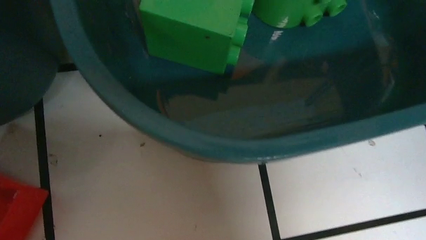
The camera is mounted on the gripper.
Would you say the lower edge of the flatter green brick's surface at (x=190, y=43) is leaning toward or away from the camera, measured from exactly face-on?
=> Away.
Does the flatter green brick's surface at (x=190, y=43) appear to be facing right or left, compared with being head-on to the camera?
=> Left.
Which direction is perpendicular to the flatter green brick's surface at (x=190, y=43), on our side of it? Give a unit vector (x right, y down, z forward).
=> [-0.21, 0.90, -0.37]
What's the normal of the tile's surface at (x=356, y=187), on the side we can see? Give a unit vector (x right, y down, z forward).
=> [0.10, -0.33, -0.94]
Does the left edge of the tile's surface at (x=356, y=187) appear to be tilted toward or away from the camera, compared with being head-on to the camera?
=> Toward.
